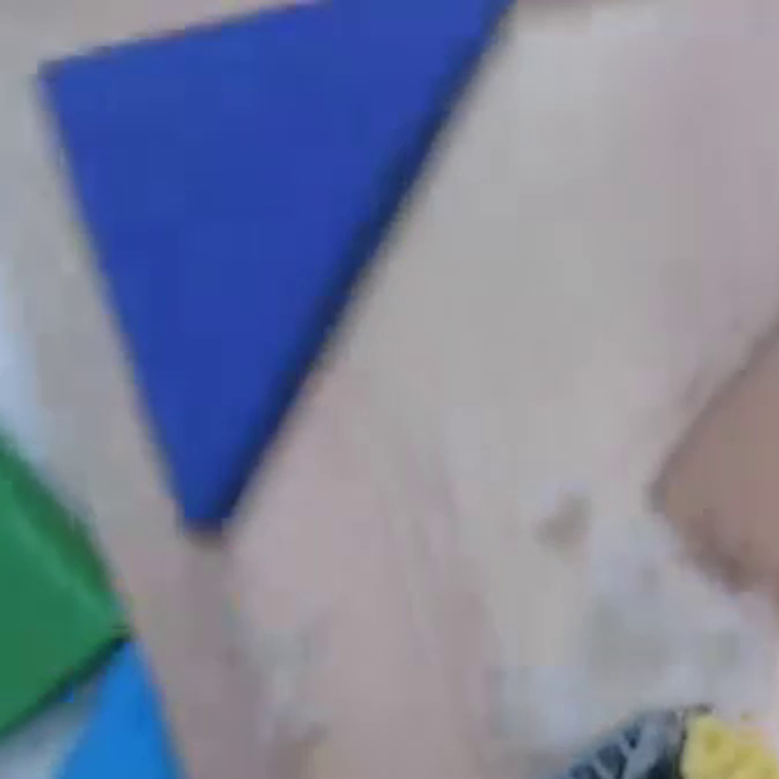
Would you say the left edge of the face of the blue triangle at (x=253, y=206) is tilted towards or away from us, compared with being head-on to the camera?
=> away
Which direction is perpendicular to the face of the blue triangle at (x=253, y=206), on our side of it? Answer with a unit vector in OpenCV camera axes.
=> (-0.30, 0.16, -0.94)
